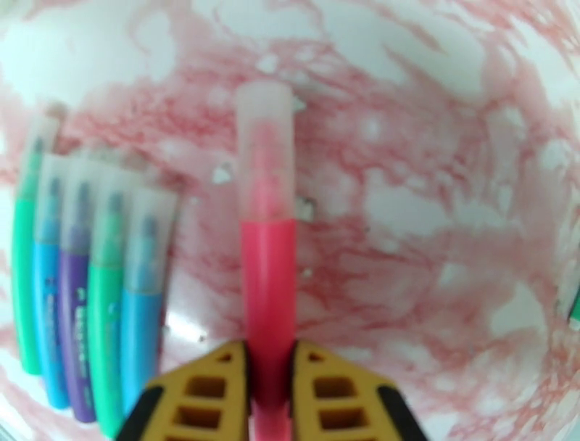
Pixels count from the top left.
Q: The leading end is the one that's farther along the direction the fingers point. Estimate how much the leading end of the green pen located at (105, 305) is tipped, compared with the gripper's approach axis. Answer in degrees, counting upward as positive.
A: 61
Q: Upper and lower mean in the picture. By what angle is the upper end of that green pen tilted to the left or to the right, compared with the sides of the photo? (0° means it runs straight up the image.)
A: 2° right
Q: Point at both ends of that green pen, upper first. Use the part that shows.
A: (122, 169) and (111, 437)
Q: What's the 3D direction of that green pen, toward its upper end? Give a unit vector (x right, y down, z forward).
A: x=0.19, y=-0.98, z=0.00
